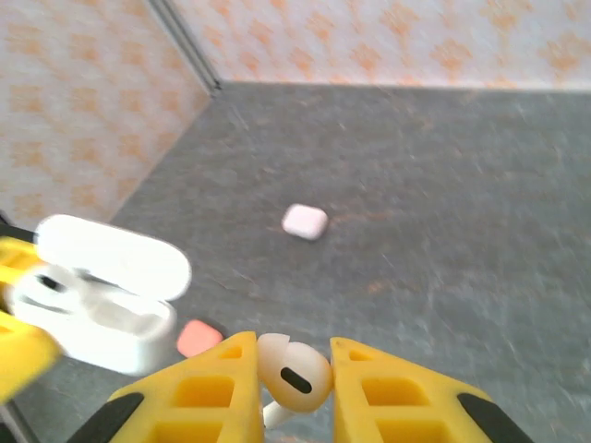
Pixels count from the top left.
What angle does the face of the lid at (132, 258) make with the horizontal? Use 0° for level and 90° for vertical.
39°

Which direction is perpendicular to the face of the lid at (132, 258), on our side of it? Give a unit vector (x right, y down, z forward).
[0.06, -0.11, -0.99]

